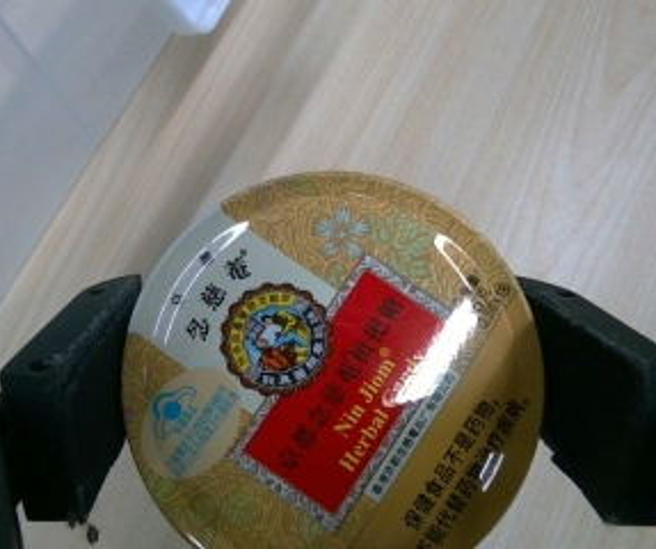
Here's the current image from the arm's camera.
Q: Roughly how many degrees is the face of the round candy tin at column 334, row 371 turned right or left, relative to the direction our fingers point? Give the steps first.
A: Normal (right, down, forward): x=0.08, y=-0.08, z=-0.99
Fingers: x=-0.09, y=-0.30, z=0.95
Result: left by 1 degree
